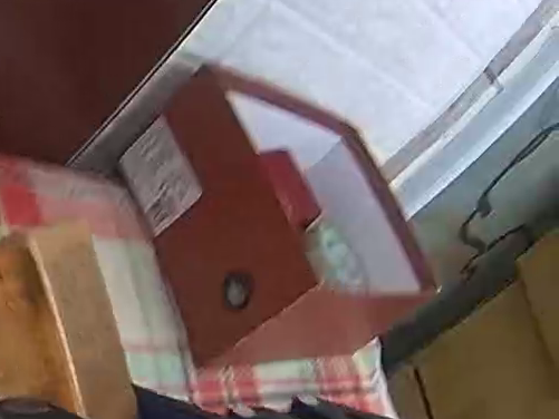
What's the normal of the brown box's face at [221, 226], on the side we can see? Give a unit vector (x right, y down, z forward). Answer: x=-0.48, y=-0.08, z=-0.88
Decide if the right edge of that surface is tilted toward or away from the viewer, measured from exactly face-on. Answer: toward
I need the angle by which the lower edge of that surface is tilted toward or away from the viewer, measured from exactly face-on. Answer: toward by 5°
